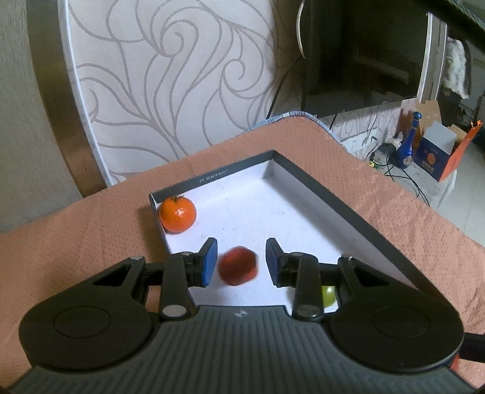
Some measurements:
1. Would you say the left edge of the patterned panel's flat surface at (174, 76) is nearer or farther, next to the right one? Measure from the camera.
Nearer
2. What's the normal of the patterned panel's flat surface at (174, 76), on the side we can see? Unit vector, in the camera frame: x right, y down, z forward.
(0.53, 0.56, -0.64)
